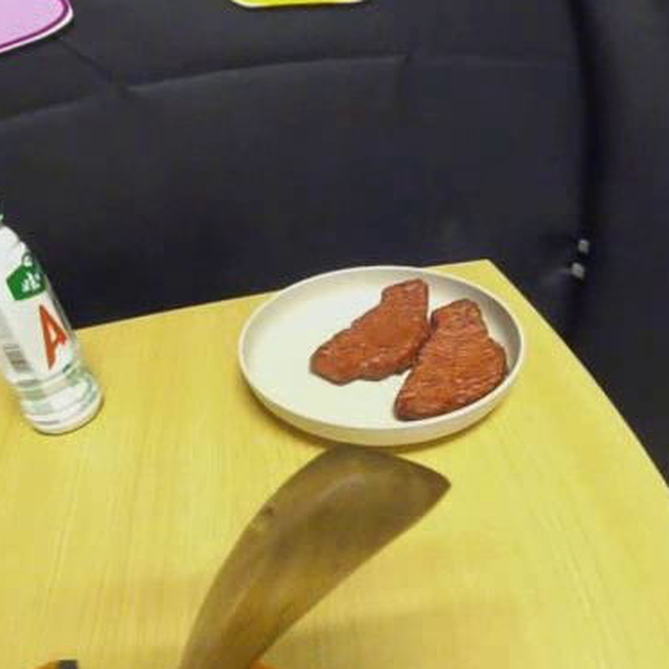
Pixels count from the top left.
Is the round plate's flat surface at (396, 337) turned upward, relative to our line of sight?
yes
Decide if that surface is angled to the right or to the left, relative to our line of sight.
to the left
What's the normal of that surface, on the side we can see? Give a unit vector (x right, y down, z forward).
[-0.17, -0.80, -0.58]
